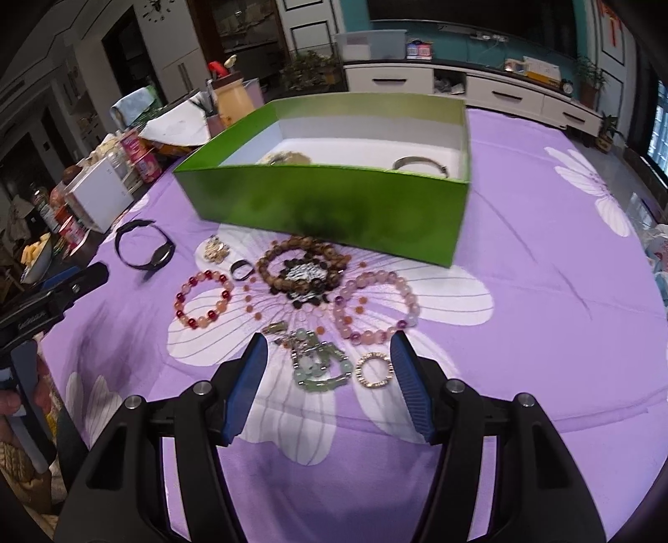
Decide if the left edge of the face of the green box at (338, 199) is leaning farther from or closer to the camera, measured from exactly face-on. farther
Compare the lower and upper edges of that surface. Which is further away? lower
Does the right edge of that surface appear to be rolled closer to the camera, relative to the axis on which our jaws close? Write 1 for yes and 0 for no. 1
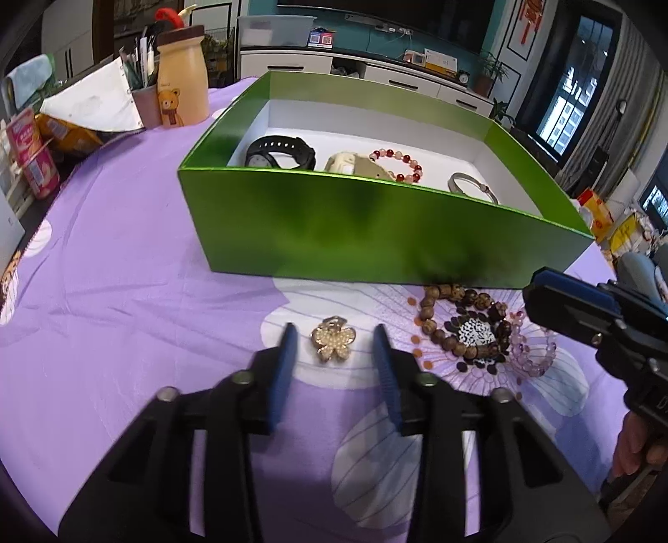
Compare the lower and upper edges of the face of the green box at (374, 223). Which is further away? lower
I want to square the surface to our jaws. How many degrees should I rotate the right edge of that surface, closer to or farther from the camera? turn it closer to the camera by 1°
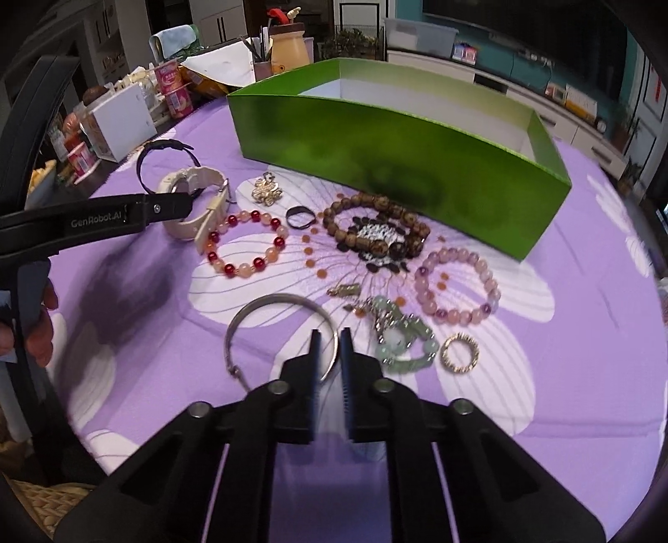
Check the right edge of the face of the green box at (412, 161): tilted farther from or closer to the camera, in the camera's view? closer
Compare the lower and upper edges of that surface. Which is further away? lower
